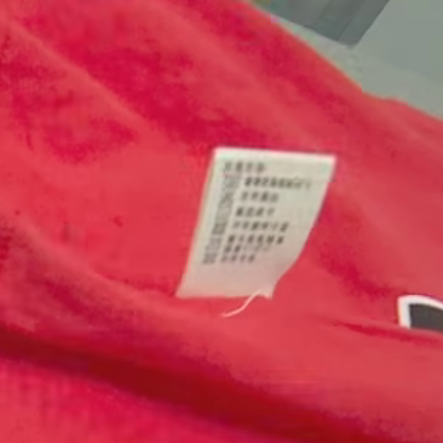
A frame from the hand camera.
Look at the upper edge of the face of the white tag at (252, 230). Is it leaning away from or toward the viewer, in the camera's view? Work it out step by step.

Normal (right, down, forward): (0.31, 0.68, -0.67)
Result: toward

